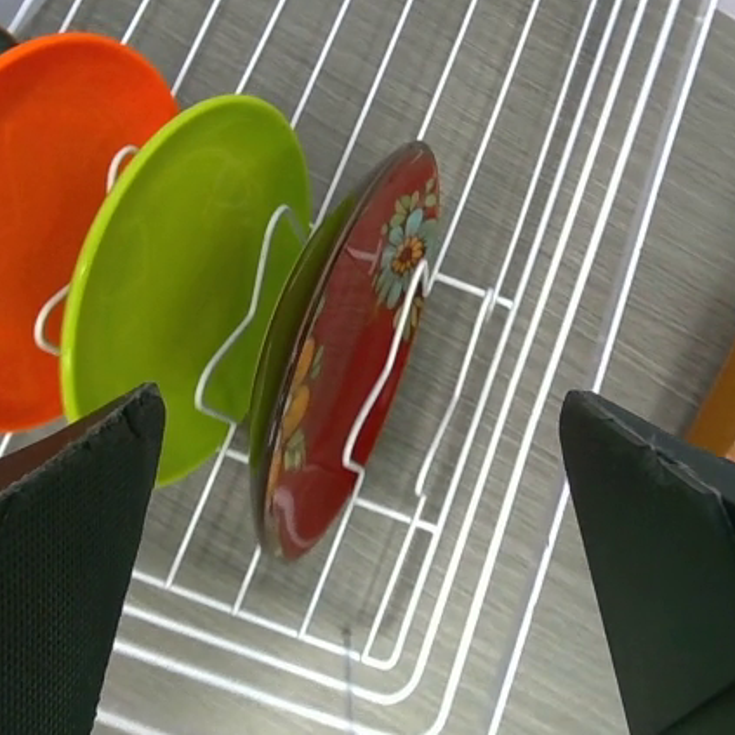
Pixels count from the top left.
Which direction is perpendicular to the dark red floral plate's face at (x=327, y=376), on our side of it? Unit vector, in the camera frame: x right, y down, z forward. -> [0.91, 0.29, -0.31]
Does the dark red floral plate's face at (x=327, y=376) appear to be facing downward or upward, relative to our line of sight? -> downward
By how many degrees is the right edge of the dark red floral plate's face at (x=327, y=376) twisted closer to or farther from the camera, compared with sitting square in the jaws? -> 65 deg farther from the camera
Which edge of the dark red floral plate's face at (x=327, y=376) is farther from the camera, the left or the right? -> the right edge
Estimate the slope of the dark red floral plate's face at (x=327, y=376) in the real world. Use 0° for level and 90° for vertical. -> 69 deg
